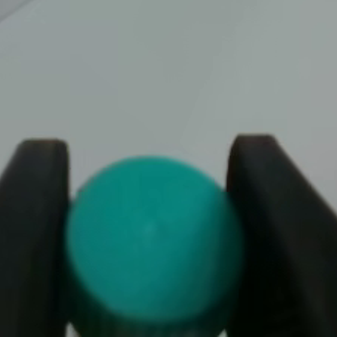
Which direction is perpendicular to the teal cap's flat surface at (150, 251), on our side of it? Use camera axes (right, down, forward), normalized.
[0.11, -0.62, -0.77]
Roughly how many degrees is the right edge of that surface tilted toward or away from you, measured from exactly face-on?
7 deg away
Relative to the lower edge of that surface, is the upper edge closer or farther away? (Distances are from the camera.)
farther away
